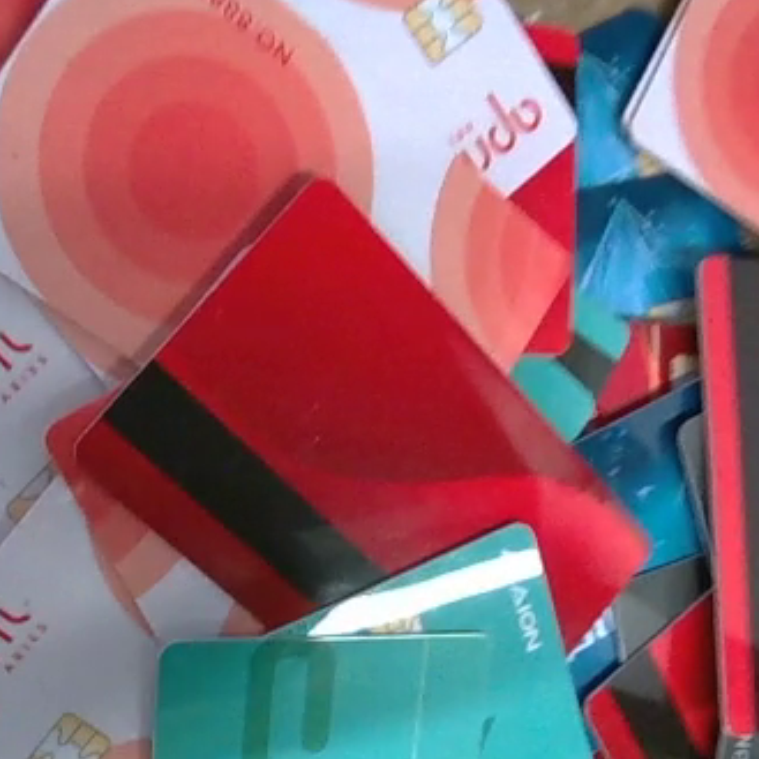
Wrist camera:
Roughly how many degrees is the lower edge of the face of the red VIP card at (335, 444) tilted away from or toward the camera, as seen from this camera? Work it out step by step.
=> Normal (right, down, forward): x=0.43, y=0.00, z=-0.90
Result: away from the camera by 4 degrees
